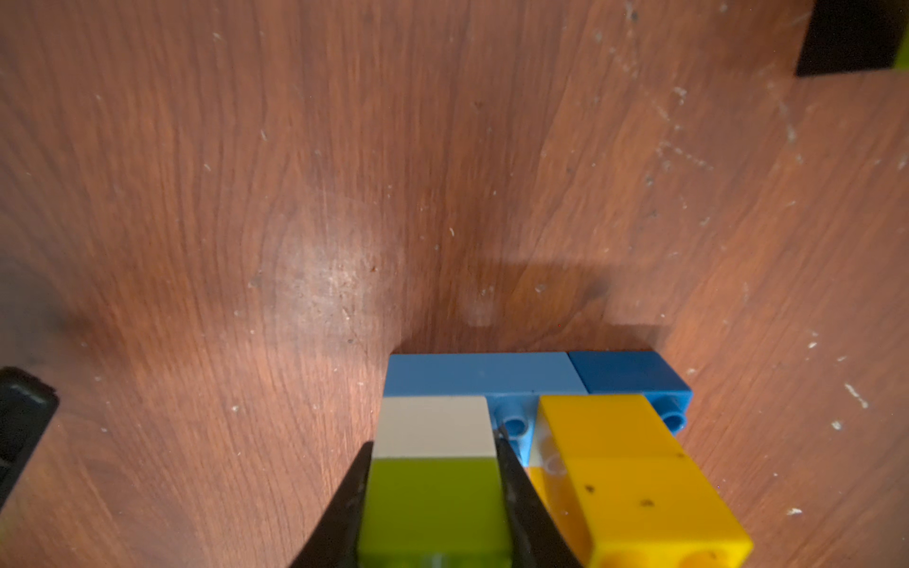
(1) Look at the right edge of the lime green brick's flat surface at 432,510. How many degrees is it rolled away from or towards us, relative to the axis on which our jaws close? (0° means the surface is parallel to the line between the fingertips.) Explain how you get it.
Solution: Normal (right, down, forward): [0.01, -0.86, -0.50]
Line between the fingertips: [1.00, 0.01, 0.02]
Result: 0 degrees.
